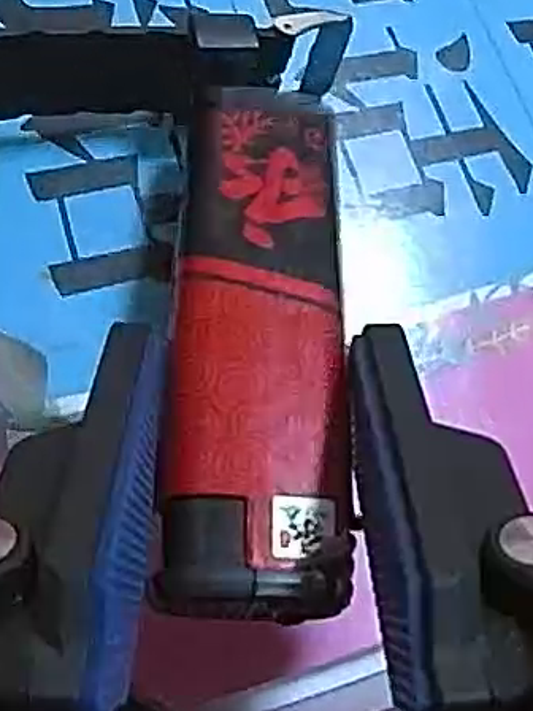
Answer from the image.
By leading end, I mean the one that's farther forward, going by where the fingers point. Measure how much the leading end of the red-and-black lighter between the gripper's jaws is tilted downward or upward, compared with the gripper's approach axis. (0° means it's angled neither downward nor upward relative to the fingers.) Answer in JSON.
{"direction": "up", "degrees": 35}
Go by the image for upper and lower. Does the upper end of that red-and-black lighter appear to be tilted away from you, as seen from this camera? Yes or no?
Yes
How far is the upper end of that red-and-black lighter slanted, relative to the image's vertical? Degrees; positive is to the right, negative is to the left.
2
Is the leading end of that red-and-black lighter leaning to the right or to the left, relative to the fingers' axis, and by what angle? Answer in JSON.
{"direction": "right", "degrees": 2}
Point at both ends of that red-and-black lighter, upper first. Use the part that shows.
(267, 88) and (247, 620)
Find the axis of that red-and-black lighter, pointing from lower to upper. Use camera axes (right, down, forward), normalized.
(0.03, -0.91, 0.42)
